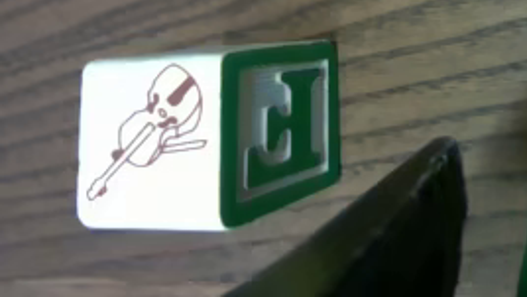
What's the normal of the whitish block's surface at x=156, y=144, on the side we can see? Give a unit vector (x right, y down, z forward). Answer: [-0.67, 0.18, -0.72]
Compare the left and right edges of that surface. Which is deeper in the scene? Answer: The left edge.
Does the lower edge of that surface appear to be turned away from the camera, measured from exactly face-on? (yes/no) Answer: Yes.
